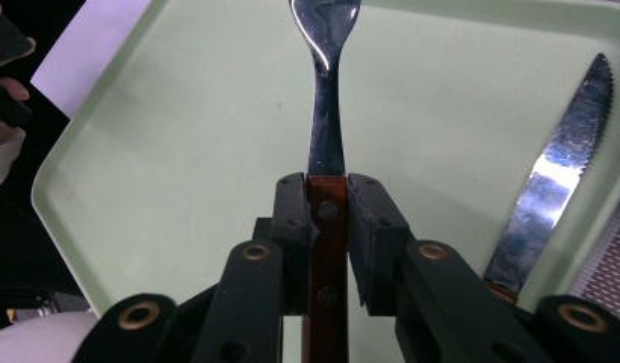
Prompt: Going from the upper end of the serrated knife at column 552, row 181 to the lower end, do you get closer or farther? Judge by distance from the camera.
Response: Closer.

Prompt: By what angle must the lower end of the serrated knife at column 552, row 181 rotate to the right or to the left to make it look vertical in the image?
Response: Turn it 27° to the right.

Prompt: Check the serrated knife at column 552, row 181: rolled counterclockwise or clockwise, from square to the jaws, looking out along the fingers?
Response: Clockwise.

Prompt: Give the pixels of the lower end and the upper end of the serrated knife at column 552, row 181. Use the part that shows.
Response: column 499, row 286 and column 617, row 55

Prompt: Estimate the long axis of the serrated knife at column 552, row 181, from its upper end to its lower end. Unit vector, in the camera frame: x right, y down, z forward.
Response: x=-0.49, y=0.86, z=-0.10

